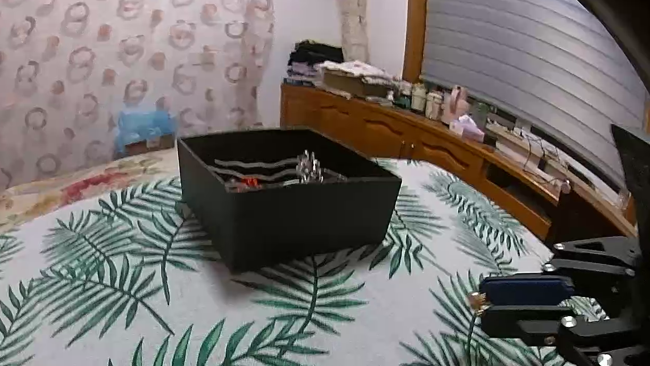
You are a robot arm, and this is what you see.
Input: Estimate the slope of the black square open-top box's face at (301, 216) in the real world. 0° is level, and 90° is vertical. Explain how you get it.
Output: Normal (right, down, forward): [0.54, 0.41, -0.73]
Up: [0.16, -0.91, -0.37]
Result: 89°.
